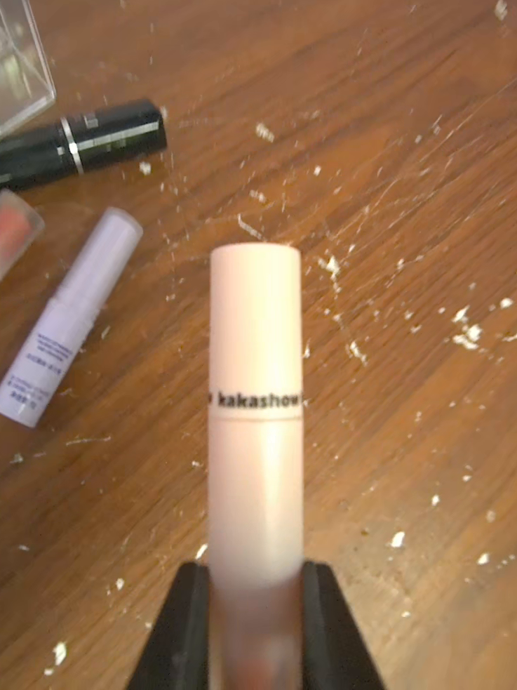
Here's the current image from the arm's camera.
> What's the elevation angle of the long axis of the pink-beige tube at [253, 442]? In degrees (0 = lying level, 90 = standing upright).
12°.
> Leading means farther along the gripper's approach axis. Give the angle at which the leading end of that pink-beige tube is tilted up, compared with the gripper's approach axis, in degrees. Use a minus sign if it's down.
59
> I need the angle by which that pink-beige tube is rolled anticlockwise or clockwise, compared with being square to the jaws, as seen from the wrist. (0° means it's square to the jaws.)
1° clockwise.
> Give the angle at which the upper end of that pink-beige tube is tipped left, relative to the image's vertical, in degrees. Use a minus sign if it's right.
0
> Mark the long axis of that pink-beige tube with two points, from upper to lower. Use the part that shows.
[254, 243] and [253, 689]
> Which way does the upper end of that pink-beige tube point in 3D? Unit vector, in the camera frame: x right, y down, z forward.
x=0.00, y=-1.00, z=-0.01
